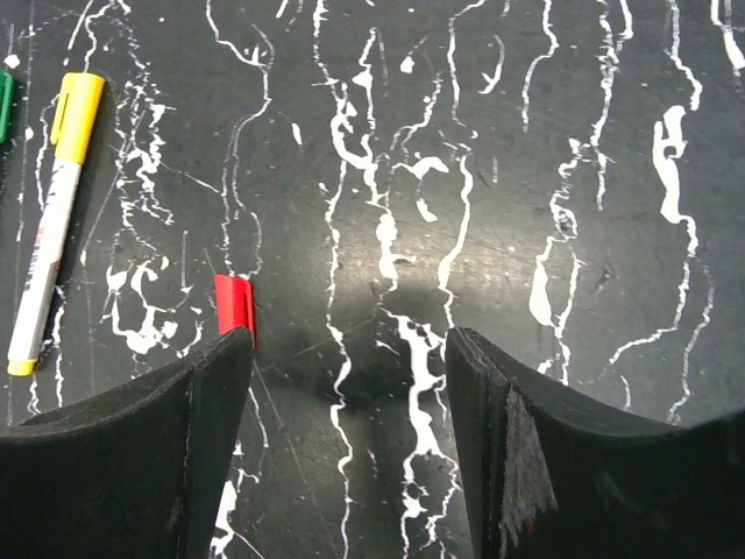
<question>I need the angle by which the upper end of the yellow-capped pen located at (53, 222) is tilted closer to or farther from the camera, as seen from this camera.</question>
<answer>0 deg</answer>
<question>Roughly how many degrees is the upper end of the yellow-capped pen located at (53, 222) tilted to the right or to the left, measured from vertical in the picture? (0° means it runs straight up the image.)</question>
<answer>right by 12 deg</answer>
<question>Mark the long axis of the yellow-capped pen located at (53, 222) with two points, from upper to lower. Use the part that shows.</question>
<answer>(86, 70) and (21, 376)</answer>
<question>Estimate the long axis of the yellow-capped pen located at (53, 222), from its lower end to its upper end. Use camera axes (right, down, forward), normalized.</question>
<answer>x=0.20, y=-0.98, z=0.01</answer>
